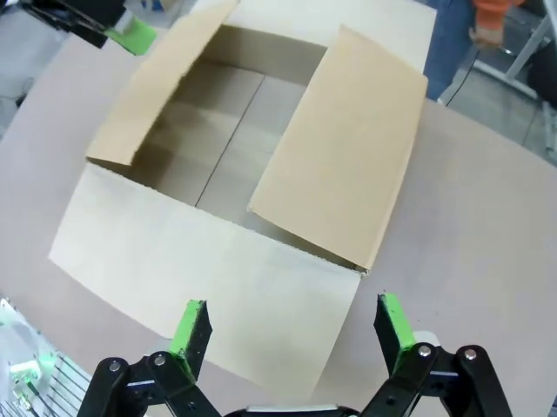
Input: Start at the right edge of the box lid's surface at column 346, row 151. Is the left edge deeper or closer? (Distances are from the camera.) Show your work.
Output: Normal (right, down, forward): x=0.17, y=-0.15, z=-0.97
Result: Closer.
